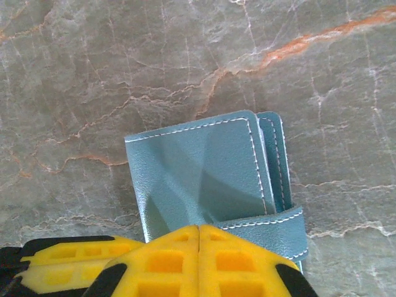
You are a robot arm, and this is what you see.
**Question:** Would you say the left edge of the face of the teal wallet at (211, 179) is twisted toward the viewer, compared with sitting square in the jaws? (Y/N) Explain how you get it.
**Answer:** Normal (right, down, forward): (-0.42, 0.13, -0.90)
Line between the fingertips: (1.00, 0.00, -0.01)
Result: N

